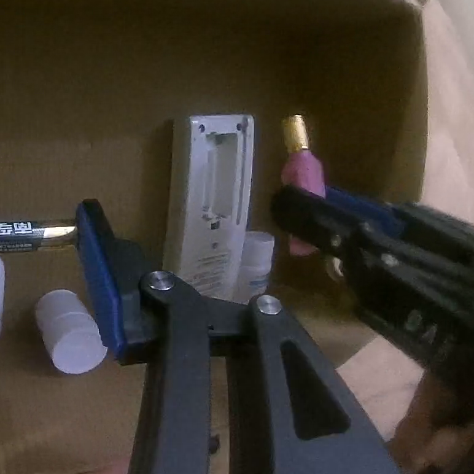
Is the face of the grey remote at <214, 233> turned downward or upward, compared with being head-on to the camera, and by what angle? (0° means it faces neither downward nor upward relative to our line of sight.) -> down by 20°
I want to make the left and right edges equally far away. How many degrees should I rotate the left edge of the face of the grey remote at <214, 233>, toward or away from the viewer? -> turn it away from the viewer by 37°
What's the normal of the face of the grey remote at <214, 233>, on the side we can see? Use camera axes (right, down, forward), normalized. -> (0.63, 0.29, -0.72)
